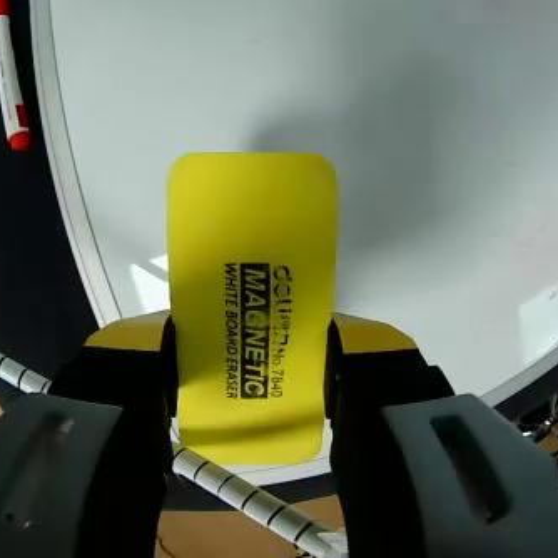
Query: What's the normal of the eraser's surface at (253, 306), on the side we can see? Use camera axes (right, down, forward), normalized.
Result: [0.09, 0.17, -0.98]
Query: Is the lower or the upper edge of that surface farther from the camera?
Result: Lower
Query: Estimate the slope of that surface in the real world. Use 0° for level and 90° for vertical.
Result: 8°
